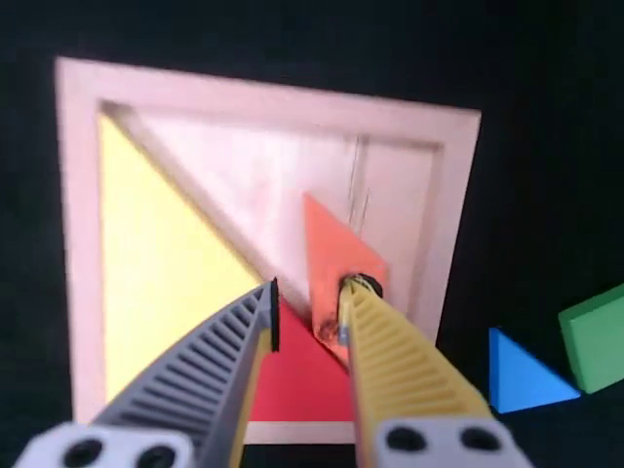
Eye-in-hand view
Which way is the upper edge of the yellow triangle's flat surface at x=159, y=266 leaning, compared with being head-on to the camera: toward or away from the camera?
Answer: toward
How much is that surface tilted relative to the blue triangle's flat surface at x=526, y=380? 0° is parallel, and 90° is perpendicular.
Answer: 1 degree
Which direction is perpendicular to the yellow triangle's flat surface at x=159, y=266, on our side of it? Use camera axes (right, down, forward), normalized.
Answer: (0.13, 0.26, -0.96)
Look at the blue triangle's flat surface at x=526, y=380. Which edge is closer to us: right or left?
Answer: left
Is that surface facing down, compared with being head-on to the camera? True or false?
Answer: true
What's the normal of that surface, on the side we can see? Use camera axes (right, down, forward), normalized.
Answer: (0.12, 0.24, -0.96)
